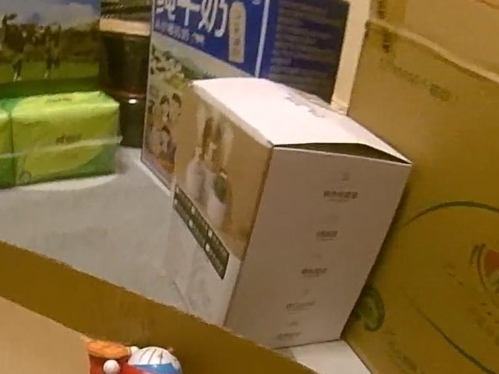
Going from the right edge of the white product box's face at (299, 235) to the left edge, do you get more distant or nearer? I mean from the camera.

nearer

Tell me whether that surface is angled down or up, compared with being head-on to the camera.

down

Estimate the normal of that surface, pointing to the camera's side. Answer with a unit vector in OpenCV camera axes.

(0.45, 0.46, -0.76)

